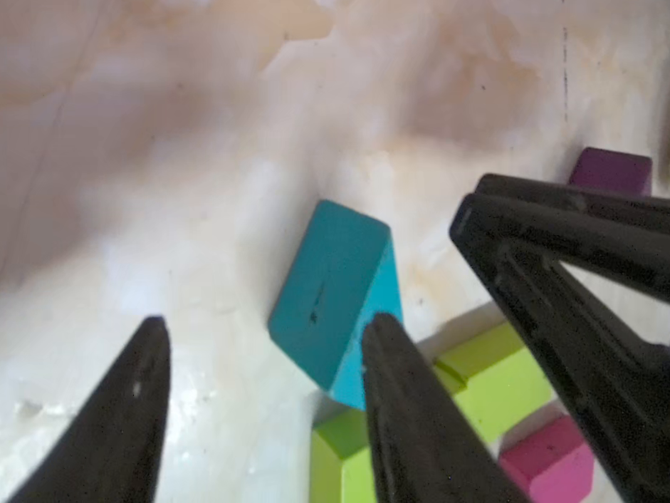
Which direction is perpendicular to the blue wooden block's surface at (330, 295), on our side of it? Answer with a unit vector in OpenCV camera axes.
(-0.61, -0.29, -0.74)
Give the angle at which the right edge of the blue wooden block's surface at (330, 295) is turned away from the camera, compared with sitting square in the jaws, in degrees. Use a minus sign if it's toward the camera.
-44
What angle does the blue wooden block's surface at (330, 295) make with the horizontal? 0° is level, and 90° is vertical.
88 deg
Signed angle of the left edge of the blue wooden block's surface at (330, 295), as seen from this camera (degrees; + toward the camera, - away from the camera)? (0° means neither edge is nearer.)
-39
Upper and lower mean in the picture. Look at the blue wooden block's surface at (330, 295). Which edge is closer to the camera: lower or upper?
the lower edge
